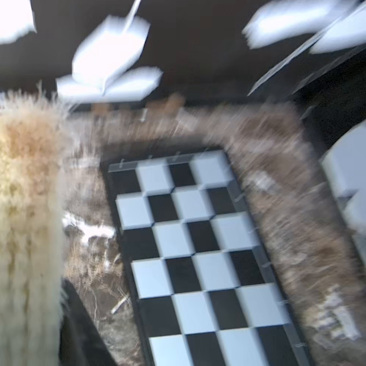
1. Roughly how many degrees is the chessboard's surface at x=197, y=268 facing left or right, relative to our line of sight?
30 deg right
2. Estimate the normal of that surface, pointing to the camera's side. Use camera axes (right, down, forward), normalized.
x=0.48, y=-0.27, z=-0.84
